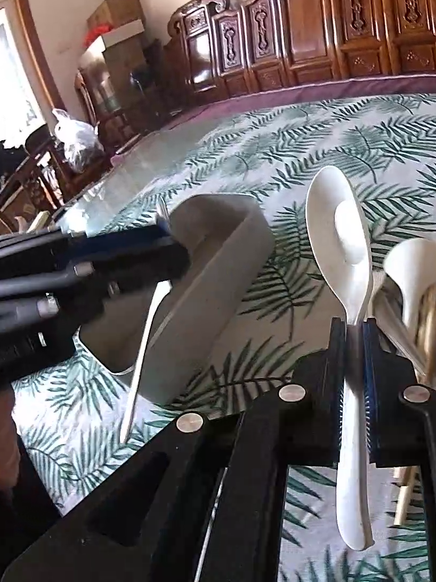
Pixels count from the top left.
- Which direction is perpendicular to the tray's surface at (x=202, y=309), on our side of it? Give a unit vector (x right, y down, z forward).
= (0.69, 0.18, -0.70)
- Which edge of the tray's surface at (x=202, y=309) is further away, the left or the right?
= right
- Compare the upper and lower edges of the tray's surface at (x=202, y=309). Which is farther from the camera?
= lower
